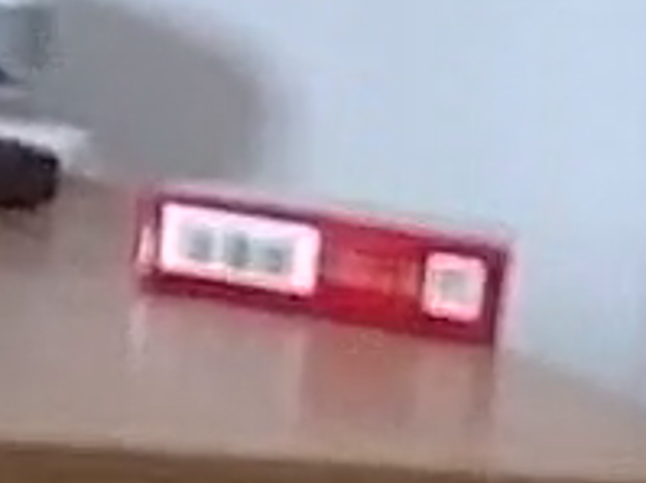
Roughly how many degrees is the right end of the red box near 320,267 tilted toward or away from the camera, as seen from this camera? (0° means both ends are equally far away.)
4 degrees toward.
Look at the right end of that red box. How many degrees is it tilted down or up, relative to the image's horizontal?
10 degrees down.
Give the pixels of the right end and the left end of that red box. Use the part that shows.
505,300 and 134,235
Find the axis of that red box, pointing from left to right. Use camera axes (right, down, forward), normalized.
x=0.99, y=0.15, z=-0.08
